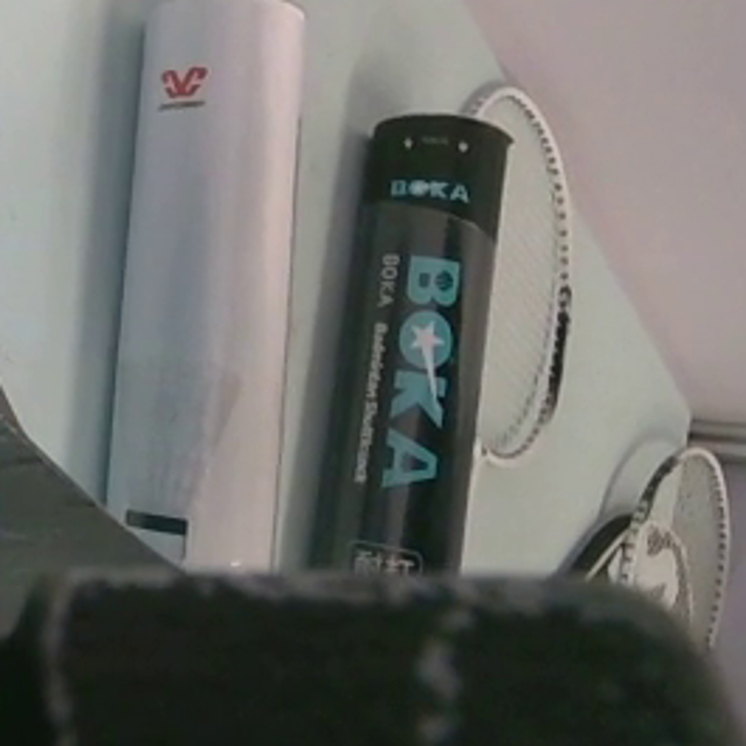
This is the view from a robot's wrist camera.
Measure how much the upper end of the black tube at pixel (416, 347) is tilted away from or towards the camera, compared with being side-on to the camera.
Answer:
12 deg away from the camera.
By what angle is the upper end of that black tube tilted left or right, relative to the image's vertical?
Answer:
6 deg right.
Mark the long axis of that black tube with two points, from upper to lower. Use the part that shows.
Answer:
(440, 115) and (390, 583)
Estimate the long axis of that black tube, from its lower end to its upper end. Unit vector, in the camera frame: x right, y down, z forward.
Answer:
x=0.12, y=-0.98, z=0.17
